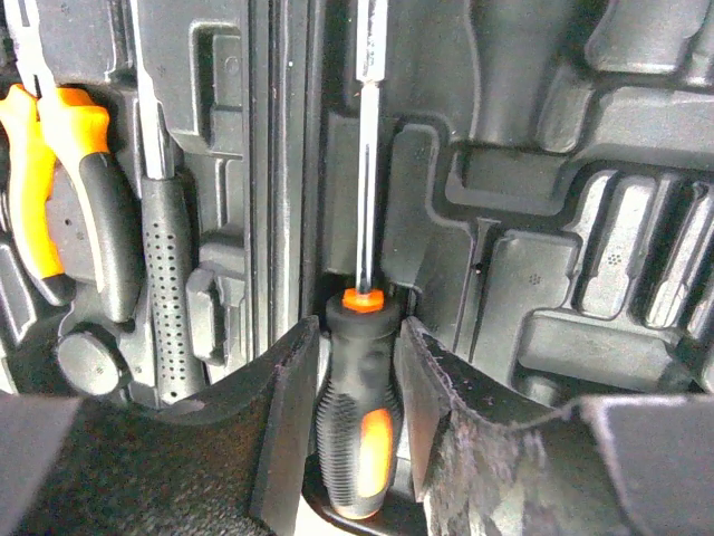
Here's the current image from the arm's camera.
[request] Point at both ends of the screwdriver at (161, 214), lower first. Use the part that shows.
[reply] (181, 402) and (140, 0)
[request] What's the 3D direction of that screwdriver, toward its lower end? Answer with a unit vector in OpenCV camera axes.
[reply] x=-0.07, y=0.93, z=0.37
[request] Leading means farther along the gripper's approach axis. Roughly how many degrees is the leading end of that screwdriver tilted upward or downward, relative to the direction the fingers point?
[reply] Up by 62 deg
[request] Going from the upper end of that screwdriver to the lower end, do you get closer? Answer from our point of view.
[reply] Nope
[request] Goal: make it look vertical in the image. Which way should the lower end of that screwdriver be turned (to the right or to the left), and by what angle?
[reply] Turn it left by 6 deg
